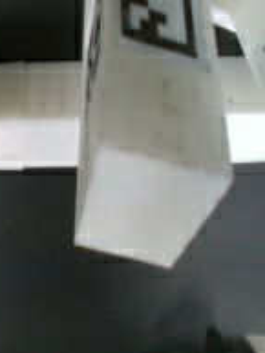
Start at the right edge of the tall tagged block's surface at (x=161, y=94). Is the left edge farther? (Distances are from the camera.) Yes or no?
no

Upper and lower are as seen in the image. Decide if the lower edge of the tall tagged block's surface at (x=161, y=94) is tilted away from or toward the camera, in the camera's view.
toward

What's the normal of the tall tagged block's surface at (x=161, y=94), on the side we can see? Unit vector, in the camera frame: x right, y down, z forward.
x=0.31, y=-0.51, z=-0.80

